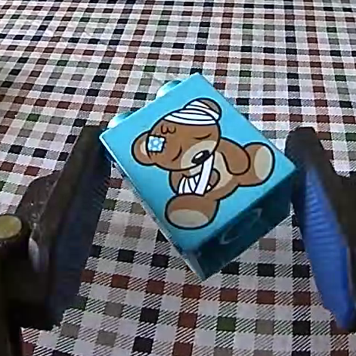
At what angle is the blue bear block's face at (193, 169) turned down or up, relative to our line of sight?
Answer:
27 degrees up
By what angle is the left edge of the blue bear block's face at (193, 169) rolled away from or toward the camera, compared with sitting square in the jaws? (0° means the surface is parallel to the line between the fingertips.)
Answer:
7 degrees away from the camera
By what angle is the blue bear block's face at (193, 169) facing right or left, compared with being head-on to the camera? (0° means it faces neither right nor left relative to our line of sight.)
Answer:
8 degrees left
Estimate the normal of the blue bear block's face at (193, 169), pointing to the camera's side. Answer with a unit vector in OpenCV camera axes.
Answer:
x=-0.15, y=-0.44, z=-0.89
